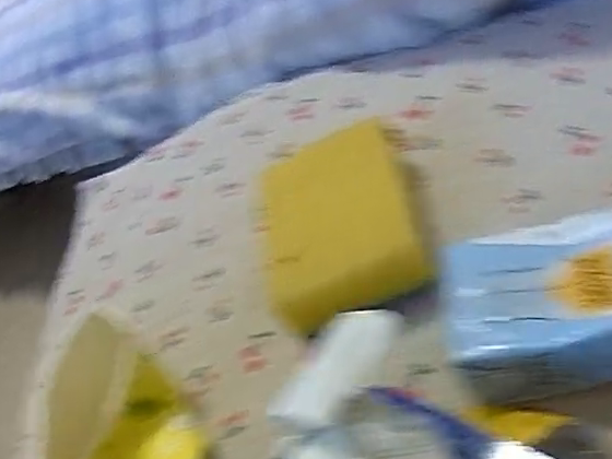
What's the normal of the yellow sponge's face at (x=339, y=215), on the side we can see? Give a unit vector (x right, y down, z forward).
(-0.45, -0.61, -0.65)
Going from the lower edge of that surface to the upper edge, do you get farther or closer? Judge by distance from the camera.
farther
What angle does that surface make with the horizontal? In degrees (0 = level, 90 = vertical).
2°
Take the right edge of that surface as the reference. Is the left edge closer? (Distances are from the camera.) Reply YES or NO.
NO
